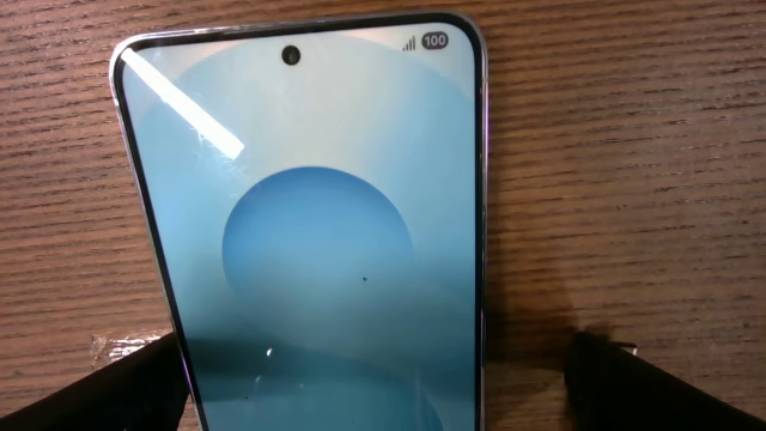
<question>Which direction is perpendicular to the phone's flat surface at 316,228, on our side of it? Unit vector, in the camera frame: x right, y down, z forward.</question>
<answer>(0.00, 0.28, -0.96)</answer>
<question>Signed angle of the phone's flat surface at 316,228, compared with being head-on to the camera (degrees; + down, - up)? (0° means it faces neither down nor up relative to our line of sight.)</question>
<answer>18</answer>
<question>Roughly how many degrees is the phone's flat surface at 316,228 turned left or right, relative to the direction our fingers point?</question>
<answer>0°</answer>
